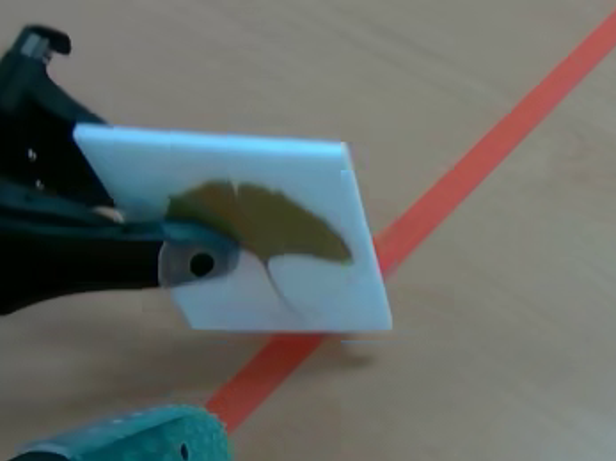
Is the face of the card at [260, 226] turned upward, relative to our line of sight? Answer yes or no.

no

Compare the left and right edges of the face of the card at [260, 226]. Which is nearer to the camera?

right

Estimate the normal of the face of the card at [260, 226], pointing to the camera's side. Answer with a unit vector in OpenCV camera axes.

[-0.18, 0.66, -0.73]

